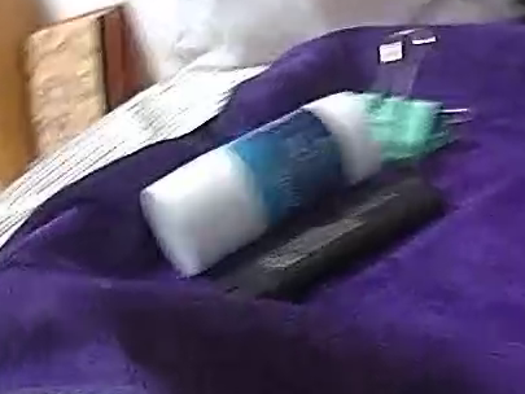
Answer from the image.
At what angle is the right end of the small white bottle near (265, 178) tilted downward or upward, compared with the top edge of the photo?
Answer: 31 degrees up
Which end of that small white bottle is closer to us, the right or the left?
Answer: Left
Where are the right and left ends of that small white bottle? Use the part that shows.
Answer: (376, 118) and (159, 246)
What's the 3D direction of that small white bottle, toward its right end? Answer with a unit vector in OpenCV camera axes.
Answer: (0.82, -0.49, 0.30)
